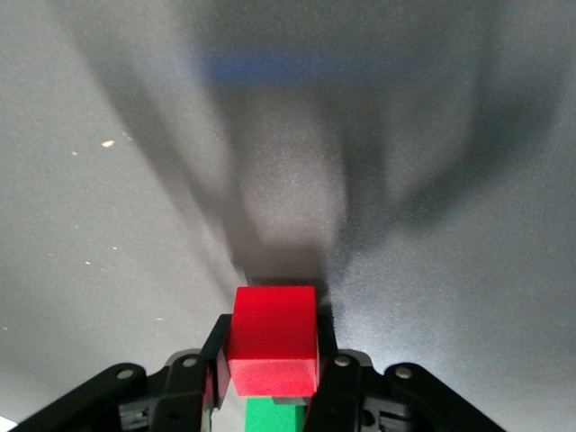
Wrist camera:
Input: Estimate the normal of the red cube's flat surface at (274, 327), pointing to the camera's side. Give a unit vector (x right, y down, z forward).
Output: [-0.01, -0.73, -0.69]
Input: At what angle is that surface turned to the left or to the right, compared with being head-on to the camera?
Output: Left by 2°
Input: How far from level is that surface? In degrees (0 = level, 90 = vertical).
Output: 88°
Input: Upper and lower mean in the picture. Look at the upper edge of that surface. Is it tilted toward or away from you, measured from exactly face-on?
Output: Away
